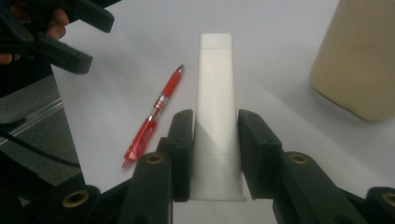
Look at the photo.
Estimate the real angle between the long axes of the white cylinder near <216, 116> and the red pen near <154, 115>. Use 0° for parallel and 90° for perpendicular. 21 deg
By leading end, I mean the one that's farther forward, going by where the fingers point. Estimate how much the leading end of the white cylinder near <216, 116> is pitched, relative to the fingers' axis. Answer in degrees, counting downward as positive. -50
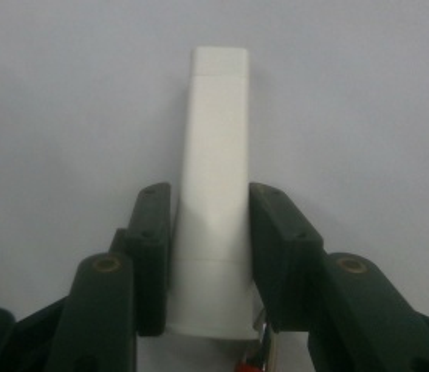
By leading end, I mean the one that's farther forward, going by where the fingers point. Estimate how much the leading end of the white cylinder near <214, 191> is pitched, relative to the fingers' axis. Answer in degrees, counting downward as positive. -57
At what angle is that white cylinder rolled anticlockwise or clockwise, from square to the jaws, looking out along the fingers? clockwise by 5 deg
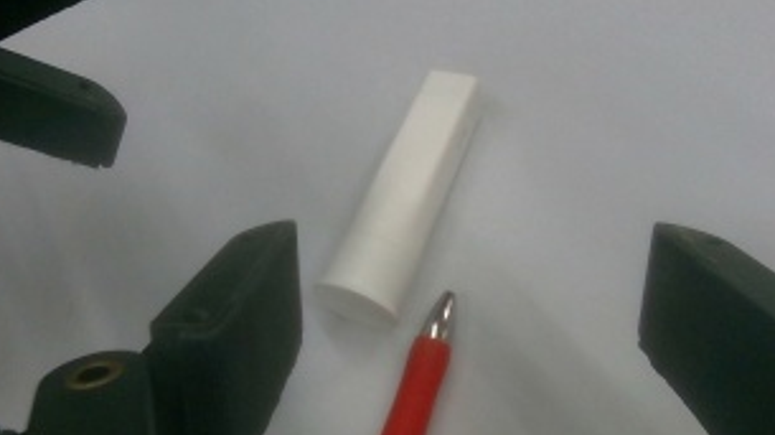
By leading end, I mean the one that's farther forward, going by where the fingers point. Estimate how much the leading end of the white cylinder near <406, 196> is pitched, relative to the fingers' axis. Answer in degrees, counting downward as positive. -42
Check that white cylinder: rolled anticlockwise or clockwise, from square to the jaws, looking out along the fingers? clockwise
